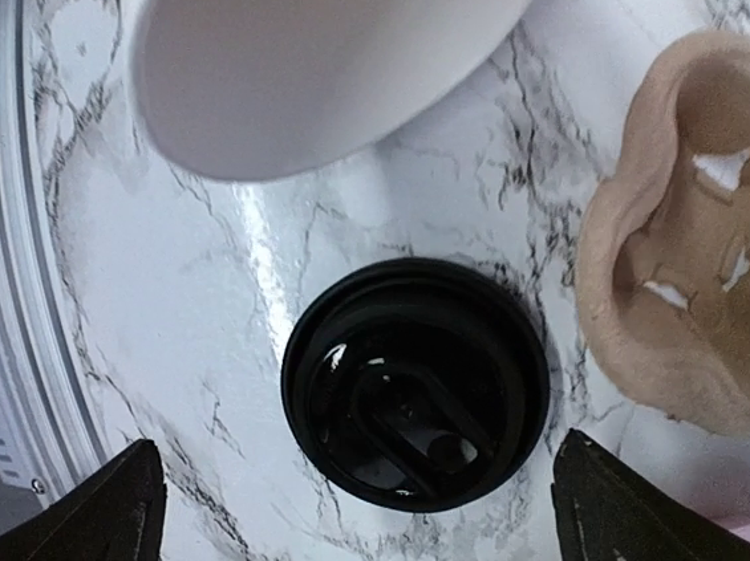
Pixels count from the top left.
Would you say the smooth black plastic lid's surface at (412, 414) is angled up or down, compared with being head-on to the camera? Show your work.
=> Normal (right, down, forward): [-0.20, 0.23, -0.95]
Result: down
